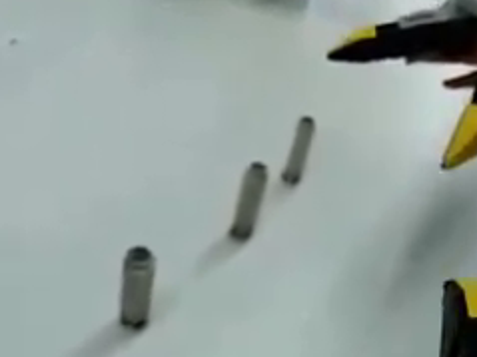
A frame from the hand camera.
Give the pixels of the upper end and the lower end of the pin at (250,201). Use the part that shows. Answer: (259,162) and (240,240)
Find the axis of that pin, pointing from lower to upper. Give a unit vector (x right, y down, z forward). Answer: x=0.17, y=-0.79, z=-0.58
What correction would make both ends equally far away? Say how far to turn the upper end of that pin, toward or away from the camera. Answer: Turn it 39 degrees away from the camera.
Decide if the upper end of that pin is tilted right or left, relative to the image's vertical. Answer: Right.
